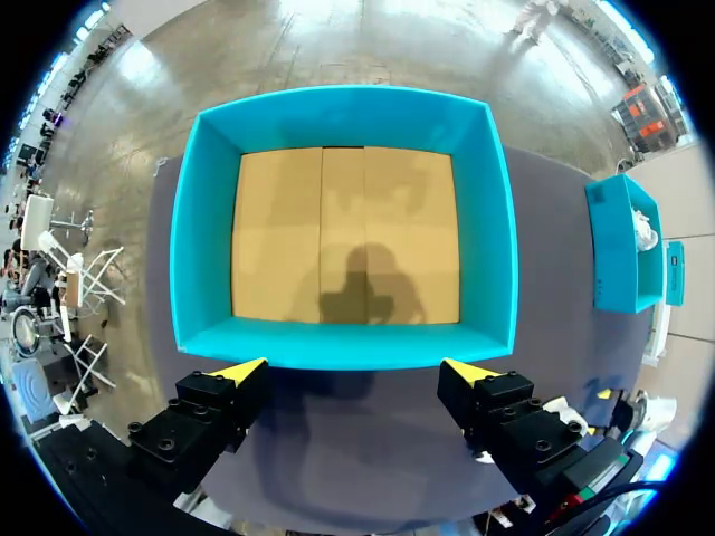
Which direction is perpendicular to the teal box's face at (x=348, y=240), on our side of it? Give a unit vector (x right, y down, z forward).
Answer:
[0.01, -0.02, -1.00]
